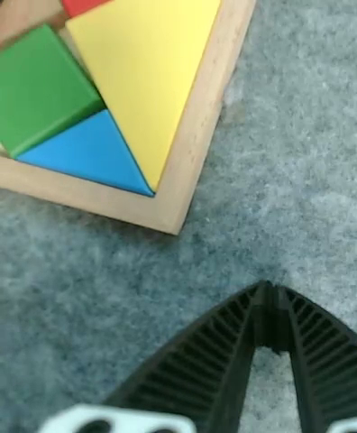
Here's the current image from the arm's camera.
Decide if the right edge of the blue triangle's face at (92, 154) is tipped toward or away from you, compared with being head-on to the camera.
toward me
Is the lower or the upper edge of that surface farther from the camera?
the upper edge
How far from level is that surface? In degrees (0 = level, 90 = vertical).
1 deg
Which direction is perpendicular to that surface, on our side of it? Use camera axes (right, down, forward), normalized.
(-0.25, -0.17, -0.95)
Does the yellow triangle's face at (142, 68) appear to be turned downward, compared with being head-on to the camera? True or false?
false
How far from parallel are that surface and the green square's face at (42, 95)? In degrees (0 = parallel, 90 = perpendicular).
2 deg
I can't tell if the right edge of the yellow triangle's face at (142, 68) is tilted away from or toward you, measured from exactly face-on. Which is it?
toward me
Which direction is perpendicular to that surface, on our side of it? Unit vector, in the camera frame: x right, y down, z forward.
(-0.23, -0.15, -0.96)
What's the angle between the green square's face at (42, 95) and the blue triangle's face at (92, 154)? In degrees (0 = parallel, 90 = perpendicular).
1 deg
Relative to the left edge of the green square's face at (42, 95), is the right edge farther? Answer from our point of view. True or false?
false
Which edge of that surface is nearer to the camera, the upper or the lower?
the lower edge
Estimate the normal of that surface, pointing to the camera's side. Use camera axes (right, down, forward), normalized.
(-0.26, -0.15, -0.96)
